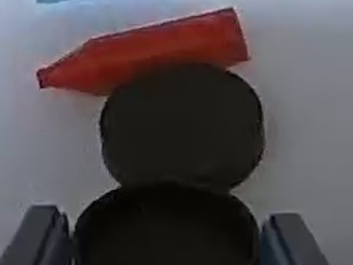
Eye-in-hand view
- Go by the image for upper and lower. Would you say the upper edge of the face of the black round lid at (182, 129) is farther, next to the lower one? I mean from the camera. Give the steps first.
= Normal (right, down, forward): x=-0.11, y=-0.67, z=-0.74
Result: Yes
